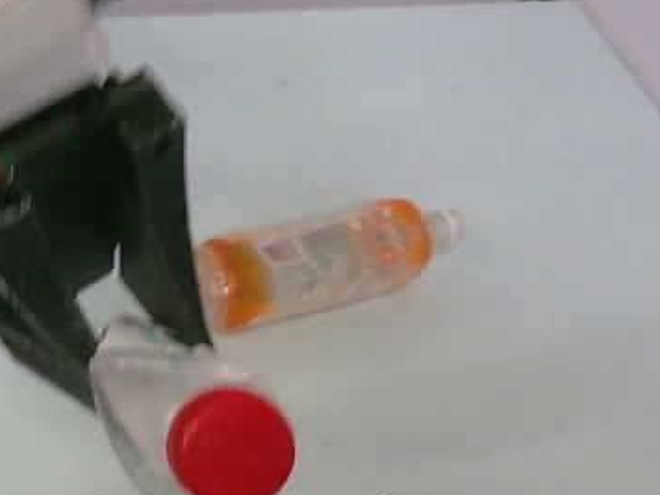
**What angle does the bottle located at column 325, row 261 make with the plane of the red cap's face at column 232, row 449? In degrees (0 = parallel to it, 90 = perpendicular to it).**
8 degrees

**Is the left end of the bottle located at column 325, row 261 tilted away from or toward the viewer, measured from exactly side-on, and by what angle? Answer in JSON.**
{"direction": "toward", "degrees": 31}

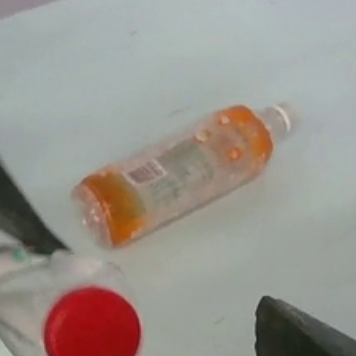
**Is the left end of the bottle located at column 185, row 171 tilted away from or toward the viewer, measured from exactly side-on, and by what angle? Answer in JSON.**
{"direction": "toward", "degrees": 25}

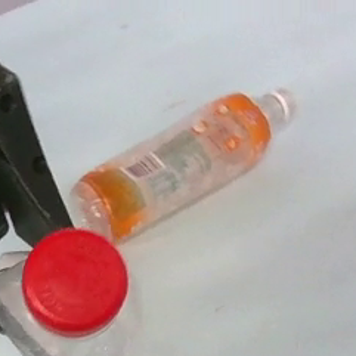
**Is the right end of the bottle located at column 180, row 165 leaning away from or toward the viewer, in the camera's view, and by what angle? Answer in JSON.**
{"direction": "away", "degrees": 27}

